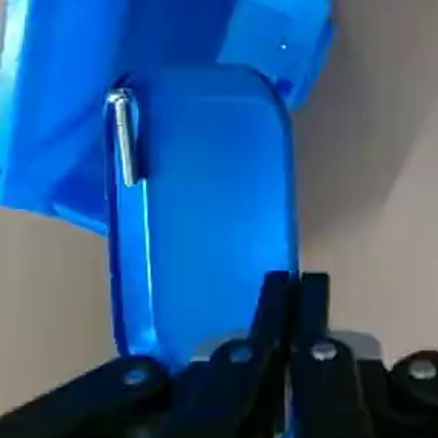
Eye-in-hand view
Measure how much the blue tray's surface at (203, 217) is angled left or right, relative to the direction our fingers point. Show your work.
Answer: Normal (right, down, forward): x=-0.25, y=0.26, z=-0.93
Fingers: x=0.19, y=-0.32, z=0.93
Result: 4 deg left
